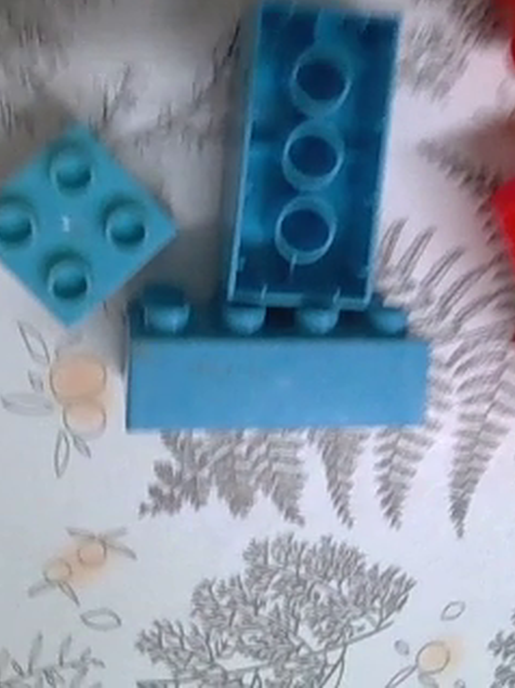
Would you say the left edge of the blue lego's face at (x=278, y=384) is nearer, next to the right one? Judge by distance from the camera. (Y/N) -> Y
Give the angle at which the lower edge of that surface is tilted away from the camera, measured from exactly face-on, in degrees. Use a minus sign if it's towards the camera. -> 19
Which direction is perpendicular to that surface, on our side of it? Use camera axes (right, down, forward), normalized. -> x=0.17, y=0.29, z=-0.94
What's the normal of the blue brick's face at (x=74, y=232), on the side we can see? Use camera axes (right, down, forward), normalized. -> x=0.18, y=0.29, z=-0.94
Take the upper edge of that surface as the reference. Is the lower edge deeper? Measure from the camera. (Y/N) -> Y
